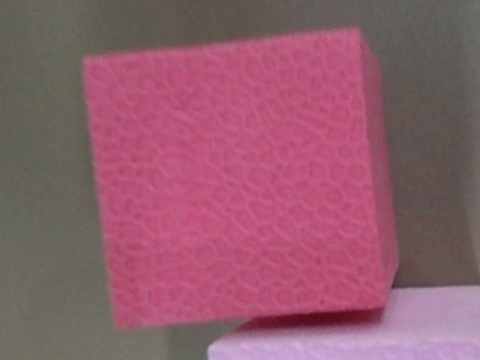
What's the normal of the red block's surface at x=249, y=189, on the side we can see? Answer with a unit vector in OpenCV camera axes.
[-0.29, -0.05, -0.96]
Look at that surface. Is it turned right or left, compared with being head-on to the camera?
left
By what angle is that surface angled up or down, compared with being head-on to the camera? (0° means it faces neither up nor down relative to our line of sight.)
up by 2 deg
